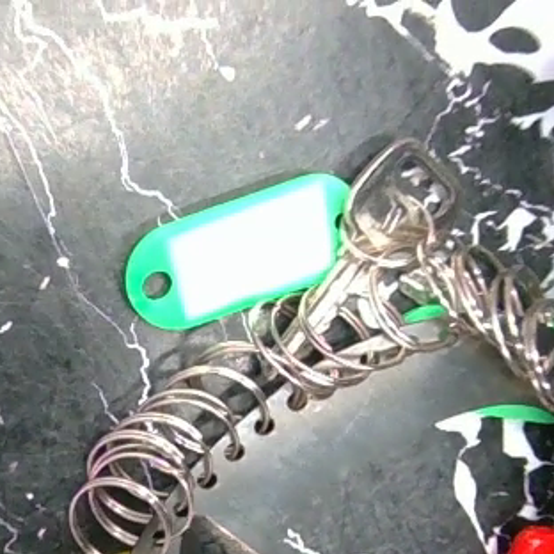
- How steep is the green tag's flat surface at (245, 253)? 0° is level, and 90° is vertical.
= 1°.
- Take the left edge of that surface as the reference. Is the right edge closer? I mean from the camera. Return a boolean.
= False
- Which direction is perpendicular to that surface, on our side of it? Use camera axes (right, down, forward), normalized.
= (0.28, 0.10, -0.95)
